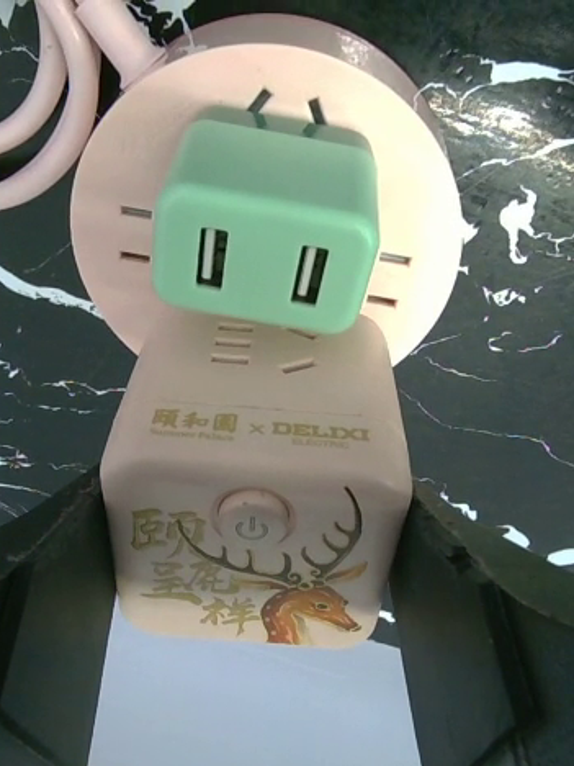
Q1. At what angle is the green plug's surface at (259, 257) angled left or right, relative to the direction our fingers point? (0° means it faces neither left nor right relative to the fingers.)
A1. 4° left

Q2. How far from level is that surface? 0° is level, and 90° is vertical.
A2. 1°

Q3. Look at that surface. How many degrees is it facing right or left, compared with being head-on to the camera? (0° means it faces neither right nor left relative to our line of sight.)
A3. 5° left

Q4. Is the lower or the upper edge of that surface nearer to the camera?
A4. The upper edge

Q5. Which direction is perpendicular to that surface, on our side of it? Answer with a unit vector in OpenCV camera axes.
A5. (-0.04, 0.63, -0.77)

